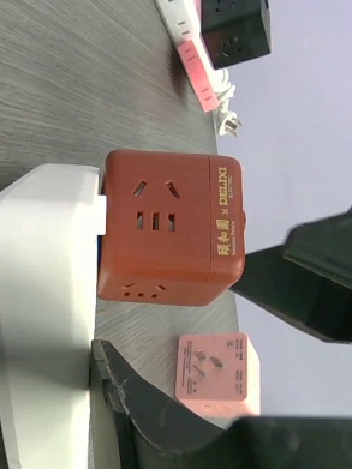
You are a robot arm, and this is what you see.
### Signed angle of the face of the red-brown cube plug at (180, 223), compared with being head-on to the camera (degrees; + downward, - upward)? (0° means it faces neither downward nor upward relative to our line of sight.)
-23

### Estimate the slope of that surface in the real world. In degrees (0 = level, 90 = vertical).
57°

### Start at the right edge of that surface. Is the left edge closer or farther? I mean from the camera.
Closer

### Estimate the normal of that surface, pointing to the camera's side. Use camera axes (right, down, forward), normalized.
x=0.25, y=-0.36, z=-0.90

